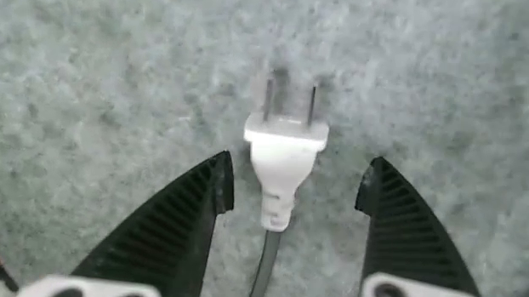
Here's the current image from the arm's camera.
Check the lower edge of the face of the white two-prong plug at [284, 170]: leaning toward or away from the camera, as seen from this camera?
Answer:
away
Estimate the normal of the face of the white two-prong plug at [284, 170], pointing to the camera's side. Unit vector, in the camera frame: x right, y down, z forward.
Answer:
x=-0.03, y=0.55, z=-0.83
